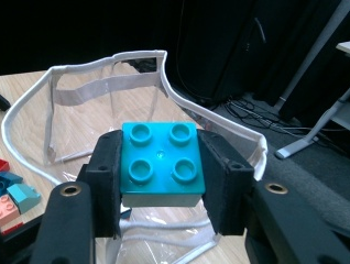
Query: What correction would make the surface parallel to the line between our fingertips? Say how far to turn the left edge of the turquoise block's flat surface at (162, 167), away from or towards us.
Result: Turn it towards us by 3 degrees.
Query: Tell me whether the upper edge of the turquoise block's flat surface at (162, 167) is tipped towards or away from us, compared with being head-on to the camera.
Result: Away from us.
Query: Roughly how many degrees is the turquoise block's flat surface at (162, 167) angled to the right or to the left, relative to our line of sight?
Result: To the right by 3 degrees.
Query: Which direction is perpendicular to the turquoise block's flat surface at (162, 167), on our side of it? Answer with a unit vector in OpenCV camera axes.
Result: [0.08, -0.55, -0.83]
